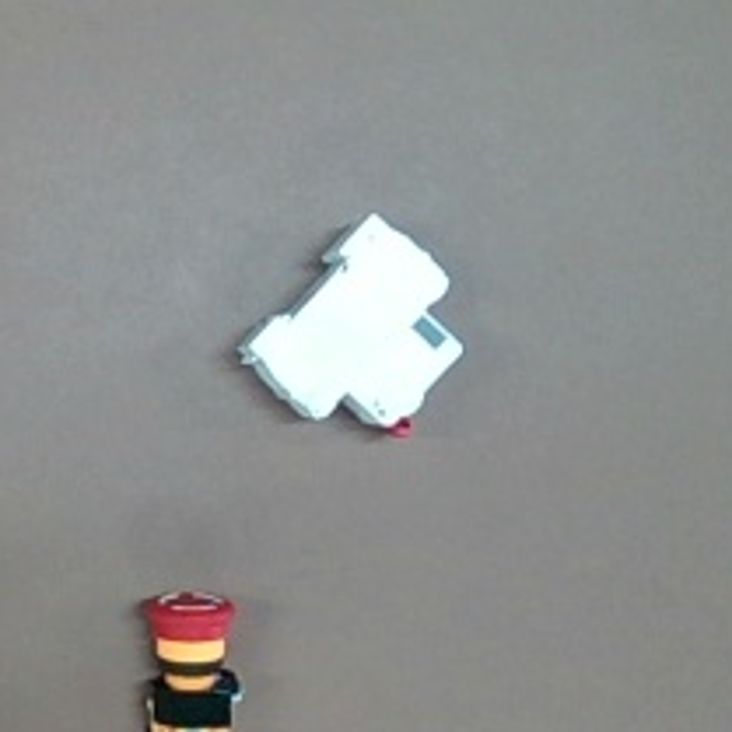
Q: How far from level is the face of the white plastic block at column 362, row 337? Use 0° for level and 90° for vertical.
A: 2°.
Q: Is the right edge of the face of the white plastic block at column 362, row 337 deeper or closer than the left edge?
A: Deeper.
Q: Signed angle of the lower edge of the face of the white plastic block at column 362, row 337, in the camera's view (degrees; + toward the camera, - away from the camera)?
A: 2
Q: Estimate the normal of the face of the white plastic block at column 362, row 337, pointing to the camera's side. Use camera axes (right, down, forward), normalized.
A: x=0.21, y=-0.01, z=-0.98
